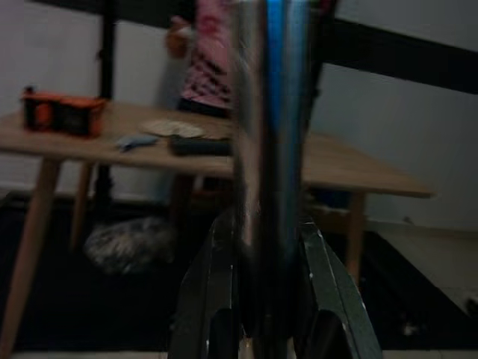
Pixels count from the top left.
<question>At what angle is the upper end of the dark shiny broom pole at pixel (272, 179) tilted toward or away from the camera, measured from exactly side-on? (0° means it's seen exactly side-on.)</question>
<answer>11° toward.</answer>
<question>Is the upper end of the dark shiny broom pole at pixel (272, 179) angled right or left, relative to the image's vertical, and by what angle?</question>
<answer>4° right.</answer>
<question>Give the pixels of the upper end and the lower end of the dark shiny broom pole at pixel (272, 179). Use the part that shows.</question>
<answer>(285, 0) and (258, 358)</answer>
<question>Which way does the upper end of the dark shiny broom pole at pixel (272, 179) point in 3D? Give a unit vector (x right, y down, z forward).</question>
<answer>[0.06, -0.99, -0.14]</answer>
